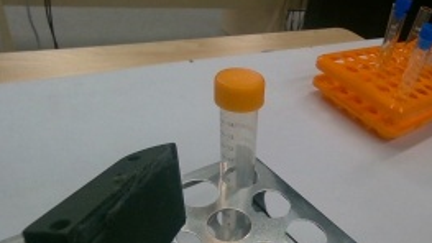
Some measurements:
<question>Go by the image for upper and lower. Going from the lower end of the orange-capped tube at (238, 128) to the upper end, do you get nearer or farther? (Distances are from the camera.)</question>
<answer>Nearer</answer>
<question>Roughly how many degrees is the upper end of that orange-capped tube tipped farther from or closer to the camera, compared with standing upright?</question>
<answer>2 degrees farther</answer>
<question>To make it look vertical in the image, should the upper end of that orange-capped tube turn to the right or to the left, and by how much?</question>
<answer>Turn it 3 degrees left</answer>
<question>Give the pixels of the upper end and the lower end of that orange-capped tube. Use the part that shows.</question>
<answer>(242, 68) and (235, 186)</answer>
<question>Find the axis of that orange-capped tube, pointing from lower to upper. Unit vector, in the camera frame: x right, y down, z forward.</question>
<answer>x=0.02, y=-0.85, z=-0.53</answer>
